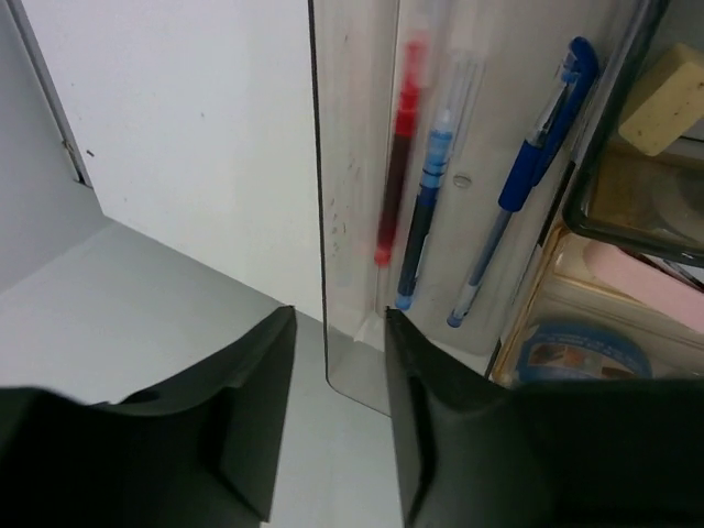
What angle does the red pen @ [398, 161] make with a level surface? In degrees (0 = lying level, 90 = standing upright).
0 deg.
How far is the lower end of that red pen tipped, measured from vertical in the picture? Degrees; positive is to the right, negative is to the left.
-9
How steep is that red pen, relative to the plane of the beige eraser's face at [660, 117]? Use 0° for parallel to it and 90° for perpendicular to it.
6 deg.
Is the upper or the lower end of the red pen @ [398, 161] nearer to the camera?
The upper end.
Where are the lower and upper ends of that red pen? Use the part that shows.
[380, 268] and [418, 40]
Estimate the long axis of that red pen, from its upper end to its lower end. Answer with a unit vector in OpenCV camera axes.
(-0.07, 0.71, 0.70)
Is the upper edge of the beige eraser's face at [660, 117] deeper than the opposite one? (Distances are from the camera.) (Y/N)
N
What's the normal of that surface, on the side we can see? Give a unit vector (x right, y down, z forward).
(-0.43, 0.53, -0.73)
